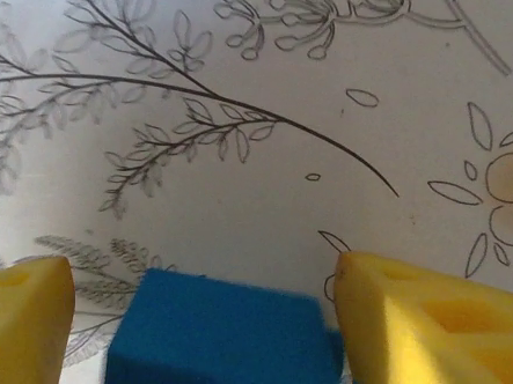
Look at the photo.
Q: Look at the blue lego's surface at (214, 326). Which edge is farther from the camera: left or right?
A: Right.
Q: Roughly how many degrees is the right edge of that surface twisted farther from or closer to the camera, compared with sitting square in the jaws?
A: Farther by 6 degrees.
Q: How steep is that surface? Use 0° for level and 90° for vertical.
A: 90 degrees.
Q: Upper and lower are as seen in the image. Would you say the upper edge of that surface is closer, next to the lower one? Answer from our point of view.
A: Nope.
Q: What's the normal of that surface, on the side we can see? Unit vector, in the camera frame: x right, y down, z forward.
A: [0.12, -0.96, -0.27]
